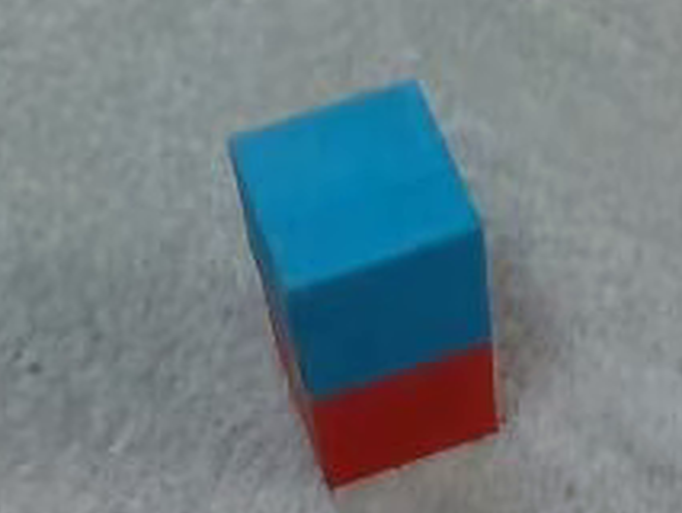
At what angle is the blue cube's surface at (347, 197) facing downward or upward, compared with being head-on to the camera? 37° upward.
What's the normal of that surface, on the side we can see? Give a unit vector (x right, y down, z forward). x=-0.09, y=-0.57, z=-0.82
